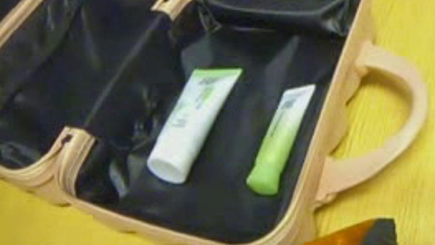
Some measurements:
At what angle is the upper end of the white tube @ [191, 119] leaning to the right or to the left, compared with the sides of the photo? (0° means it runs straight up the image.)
29 deg right
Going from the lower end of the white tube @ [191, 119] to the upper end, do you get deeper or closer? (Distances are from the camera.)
Deeper
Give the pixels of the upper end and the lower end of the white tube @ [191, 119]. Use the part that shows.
[225, 61] and [160, 178]
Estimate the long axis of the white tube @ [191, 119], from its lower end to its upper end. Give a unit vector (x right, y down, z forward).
(0.38, -0.75, 0.54)
